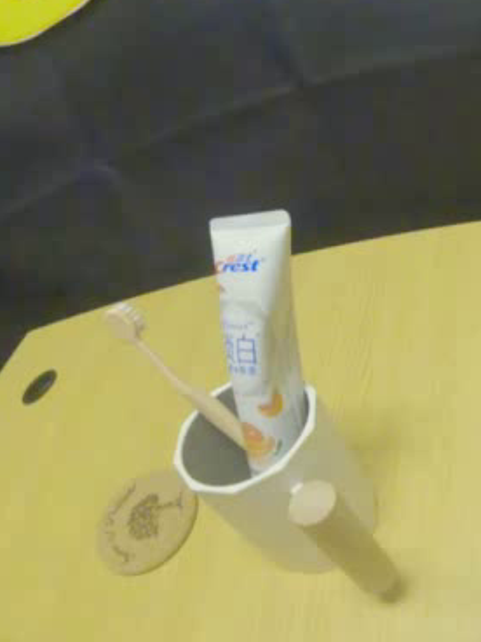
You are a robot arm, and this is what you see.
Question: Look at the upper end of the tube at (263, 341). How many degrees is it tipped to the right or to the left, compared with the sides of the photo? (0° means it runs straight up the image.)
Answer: 7° left

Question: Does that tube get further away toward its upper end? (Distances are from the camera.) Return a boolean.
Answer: False

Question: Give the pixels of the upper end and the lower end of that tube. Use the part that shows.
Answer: (249, 213) and (282, 468)

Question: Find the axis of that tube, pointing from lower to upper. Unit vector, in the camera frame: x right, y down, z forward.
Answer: (-0.13, -0.98, -0.12)

